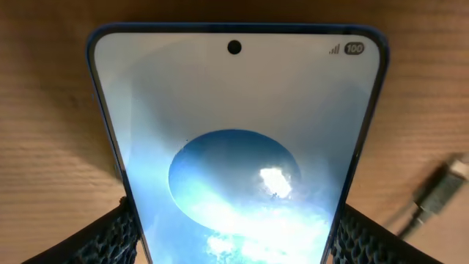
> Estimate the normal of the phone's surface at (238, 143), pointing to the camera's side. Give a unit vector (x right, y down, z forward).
x=-0.02, y=0.47, z=-0.88
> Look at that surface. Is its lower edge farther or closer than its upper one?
farther
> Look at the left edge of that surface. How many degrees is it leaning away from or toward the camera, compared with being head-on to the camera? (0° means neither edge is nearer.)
0 degrees
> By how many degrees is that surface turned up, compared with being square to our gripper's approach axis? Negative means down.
-2
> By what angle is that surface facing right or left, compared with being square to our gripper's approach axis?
1 degree left
